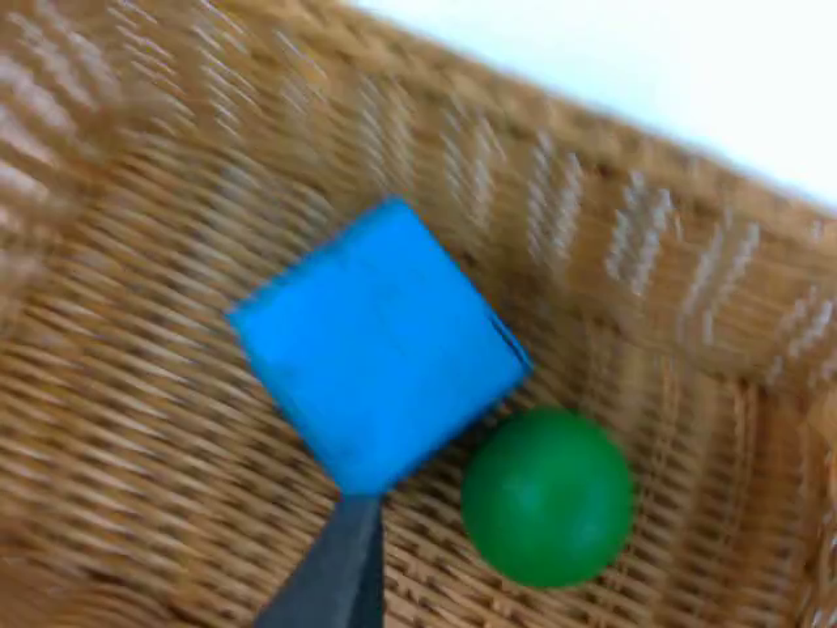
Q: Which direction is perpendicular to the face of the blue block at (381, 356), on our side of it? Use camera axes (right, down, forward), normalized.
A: [0.06, -0.30, -0.95]
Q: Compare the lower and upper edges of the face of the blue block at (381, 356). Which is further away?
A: Upper
